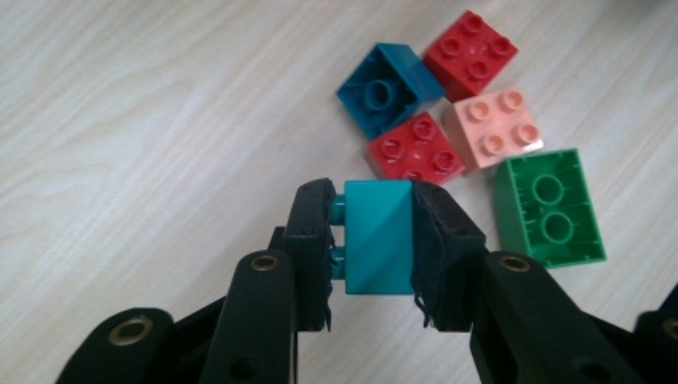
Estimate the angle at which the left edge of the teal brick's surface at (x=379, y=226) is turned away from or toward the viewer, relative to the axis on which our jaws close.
Toward by 4 degrees.
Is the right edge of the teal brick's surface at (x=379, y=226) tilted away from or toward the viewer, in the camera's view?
Away.
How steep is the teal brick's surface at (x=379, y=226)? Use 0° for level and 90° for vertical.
3 degrees.
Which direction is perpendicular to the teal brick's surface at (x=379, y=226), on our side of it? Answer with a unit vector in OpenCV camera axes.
[0.07, -0.15, -0.99]
